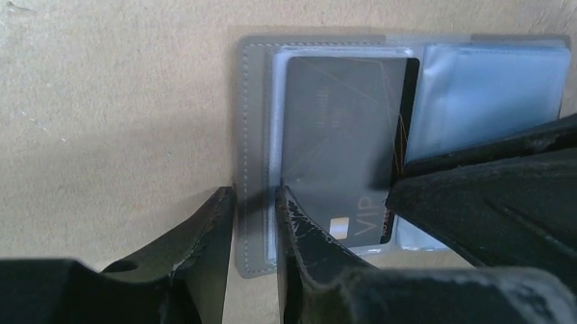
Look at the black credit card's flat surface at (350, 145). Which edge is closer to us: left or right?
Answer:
The left edge.
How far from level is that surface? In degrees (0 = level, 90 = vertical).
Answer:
4 degrees.
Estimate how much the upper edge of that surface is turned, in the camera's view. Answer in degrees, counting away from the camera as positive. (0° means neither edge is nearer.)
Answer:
-22
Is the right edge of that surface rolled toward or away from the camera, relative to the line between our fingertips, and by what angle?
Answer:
Away from the camera by 10 degrees.
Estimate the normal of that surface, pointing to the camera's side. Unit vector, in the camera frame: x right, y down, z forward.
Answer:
[0.22, 0.38, -0.90]
